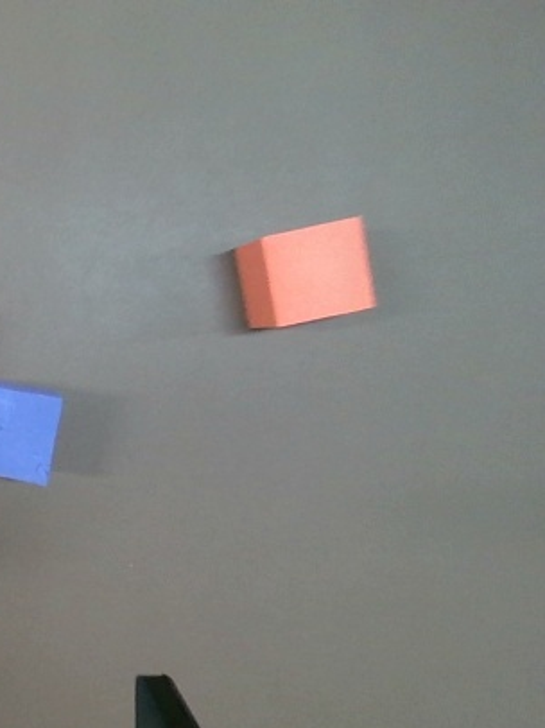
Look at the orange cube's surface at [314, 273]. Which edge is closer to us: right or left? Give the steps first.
Normal (right, down, forward): x=0.31, y=0.04, z=-0.95
Result: Left.

